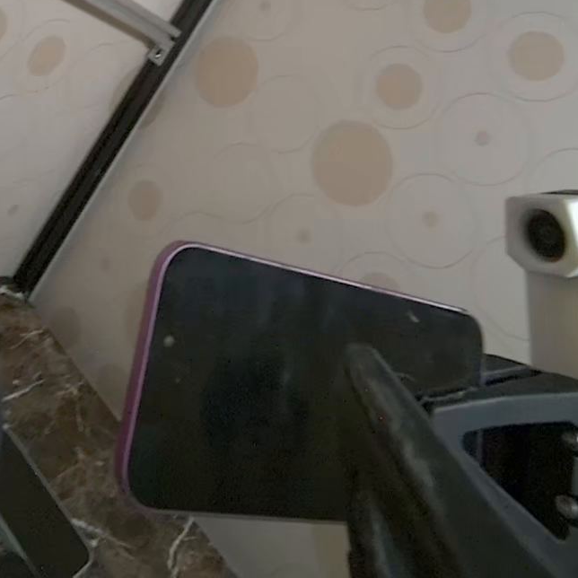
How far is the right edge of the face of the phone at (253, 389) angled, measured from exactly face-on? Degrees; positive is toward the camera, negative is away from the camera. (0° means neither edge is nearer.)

-34

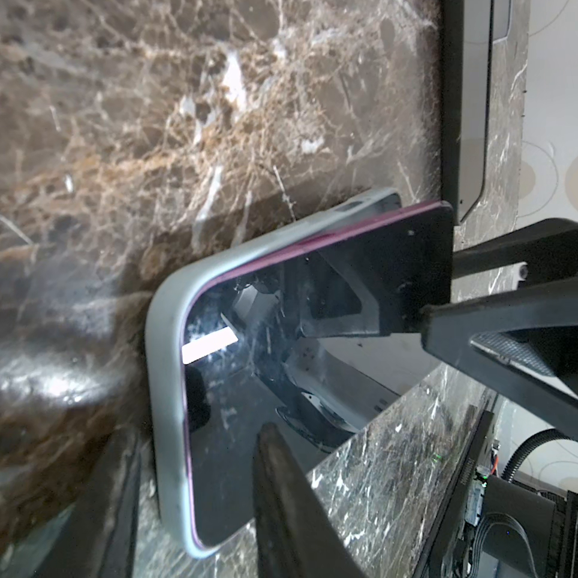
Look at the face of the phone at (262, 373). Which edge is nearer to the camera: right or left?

The left edge.

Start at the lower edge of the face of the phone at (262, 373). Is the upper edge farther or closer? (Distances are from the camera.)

Closer.

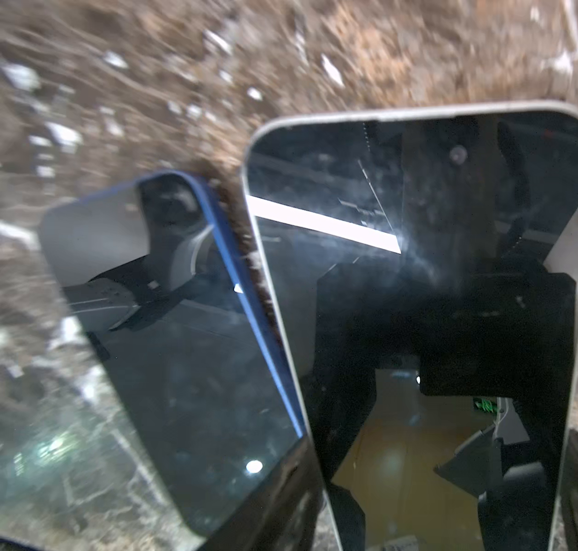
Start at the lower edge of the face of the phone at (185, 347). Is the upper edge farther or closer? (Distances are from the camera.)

Closer.

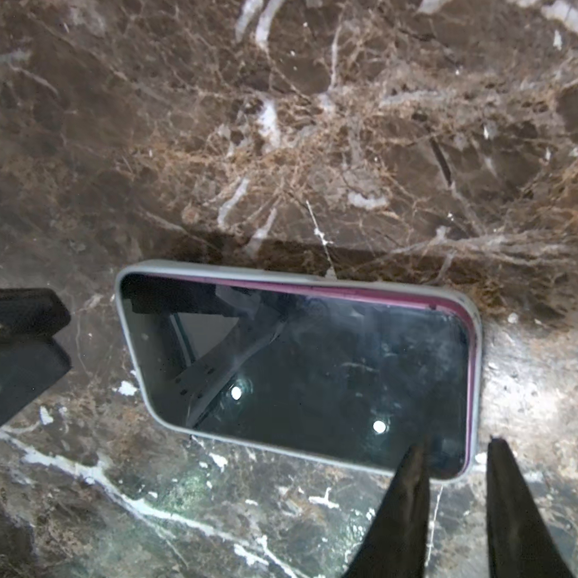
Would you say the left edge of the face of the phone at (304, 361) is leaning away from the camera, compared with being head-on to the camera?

Yep.

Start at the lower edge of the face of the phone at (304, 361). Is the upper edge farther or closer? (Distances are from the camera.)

Closer.

